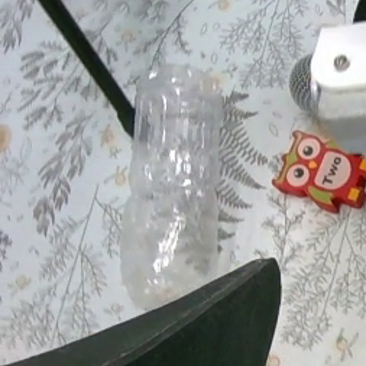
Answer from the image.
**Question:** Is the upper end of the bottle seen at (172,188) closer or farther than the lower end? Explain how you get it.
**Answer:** Ends: upper (182,67); lower (163,309)
Axis, lower to upper (right, down, forward): (0.08, -0.98, 0.18)
Result: Farther

